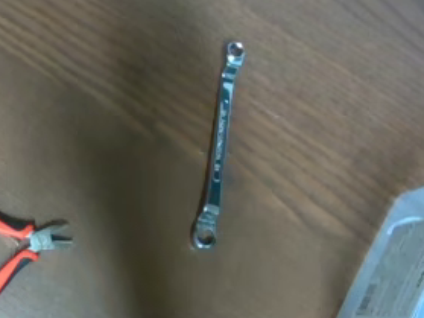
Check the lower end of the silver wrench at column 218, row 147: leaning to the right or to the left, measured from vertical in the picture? left
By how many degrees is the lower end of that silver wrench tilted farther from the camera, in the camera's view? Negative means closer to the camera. -21
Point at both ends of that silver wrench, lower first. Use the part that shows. column 203, row 249 and column 234, row 41
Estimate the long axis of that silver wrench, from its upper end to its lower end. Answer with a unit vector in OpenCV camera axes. (-0.13, 0.94, -0.33)
